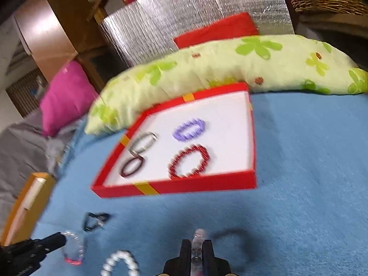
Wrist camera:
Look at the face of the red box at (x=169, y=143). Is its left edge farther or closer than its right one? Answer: farther
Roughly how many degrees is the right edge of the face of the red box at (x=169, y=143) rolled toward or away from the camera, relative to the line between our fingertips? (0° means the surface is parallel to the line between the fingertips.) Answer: toward by 21°
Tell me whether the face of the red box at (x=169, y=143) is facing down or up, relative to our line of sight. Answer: up
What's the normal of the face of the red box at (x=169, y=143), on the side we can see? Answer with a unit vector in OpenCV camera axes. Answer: [-0.39, -0.77, -0.50]
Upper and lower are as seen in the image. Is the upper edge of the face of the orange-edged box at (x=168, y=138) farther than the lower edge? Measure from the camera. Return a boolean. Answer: true
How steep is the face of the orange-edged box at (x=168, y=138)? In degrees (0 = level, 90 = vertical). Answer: 2°
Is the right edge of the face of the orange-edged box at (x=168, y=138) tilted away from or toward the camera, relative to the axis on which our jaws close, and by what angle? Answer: toward by 21°
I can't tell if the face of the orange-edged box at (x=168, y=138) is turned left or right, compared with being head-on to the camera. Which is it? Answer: left
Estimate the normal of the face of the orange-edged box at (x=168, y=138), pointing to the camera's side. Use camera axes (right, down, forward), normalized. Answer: [-0.39, -0.77, -0.50]
